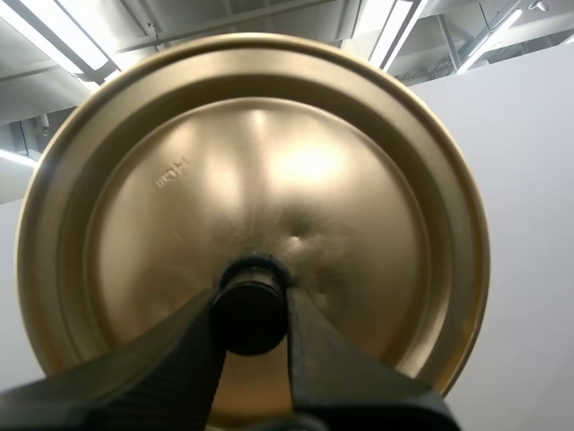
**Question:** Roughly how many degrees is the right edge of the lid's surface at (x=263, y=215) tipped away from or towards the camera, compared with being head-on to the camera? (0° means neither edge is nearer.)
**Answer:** 5° towards the camera

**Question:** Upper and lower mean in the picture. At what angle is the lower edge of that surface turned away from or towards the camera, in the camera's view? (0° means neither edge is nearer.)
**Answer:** 3° away from the camera

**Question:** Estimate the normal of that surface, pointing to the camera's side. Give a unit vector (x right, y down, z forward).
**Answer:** (-0.01, 0.05, -1.00)

